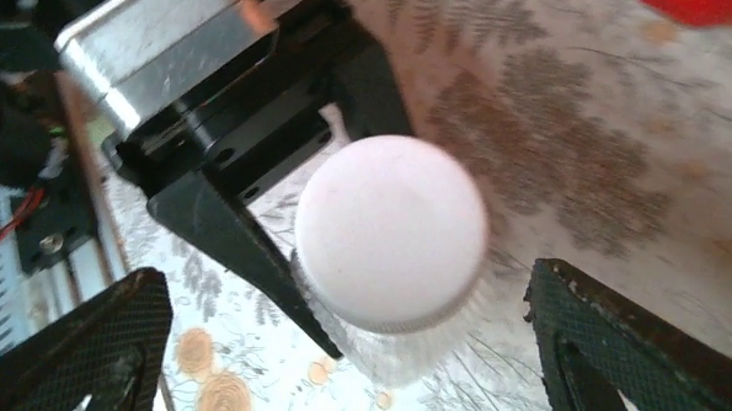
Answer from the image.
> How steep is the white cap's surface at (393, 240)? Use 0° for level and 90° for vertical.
12°
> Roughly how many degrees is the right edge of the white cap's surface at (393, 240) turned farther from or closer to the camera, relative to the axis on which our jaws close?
Closer by 5°
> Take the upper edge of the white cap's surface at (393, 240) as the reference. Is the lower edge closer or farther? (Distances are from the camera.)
Closer
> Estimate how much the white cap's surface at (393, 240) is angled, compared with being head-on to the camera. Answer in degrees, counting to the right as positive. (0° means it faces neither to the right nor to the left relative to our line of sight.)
0
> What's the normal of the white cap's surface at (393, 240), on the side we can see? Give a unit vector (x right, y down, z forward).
x=-0.06, y=-0.25, z=-0.97
